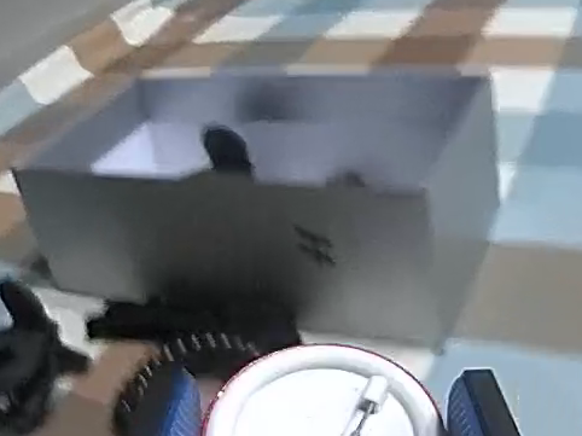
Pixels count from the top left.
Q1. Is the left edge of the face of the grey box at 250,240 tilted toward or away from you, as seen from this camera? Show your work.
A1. Normal (right, down, forward): [-0.42, 0.52, -0.74]
Result: away from me

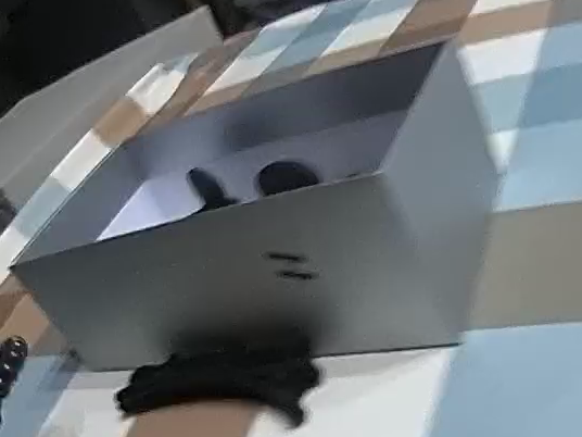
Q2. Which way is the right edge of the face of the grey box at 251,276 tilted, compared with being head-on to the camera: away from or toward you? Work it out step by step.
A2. Normal (right, down, forward): [-0.37, 0.60, -0.71]
Result: toward me

